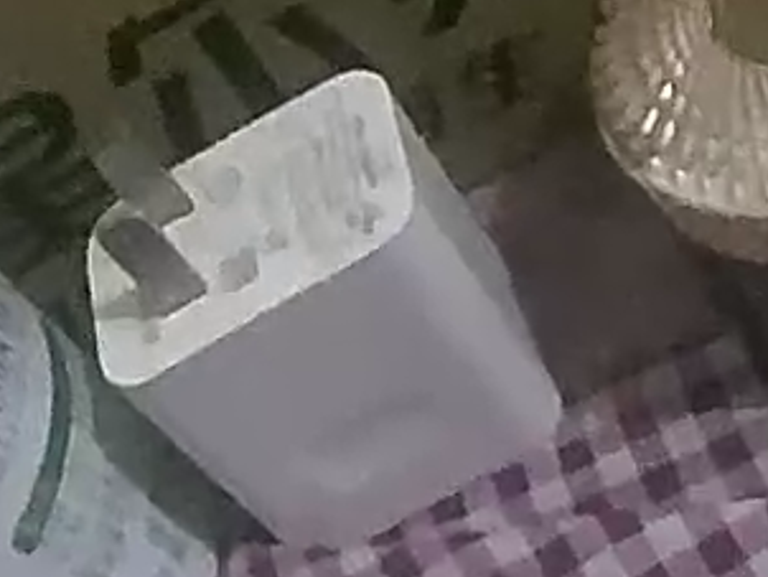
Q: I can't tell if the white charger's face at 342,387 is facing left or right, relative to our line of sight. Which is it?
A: Right.
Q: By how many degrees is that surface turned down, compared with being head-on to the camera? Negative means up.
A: 50
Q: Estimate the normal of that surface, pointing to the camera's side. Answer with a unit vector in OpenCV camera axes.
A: (0.19, 0.72, -0.66)
